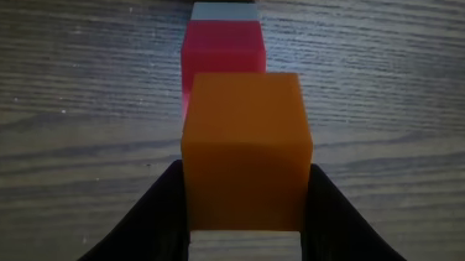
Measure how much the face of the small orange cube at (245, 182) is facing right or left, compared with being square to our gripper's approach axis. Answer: 3° right
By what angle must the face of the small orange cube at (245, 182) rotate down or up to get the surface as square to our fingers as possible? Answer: turn it 7° down
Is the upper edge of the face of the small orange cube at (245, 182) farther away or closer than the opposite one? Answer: closer
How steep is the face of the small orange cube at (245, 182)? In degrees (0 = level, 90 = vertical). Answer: 4°
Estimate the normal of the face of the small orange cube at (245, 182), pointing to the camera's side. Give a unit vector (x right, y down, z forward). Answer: (-0.03, 0.54, -0.84)
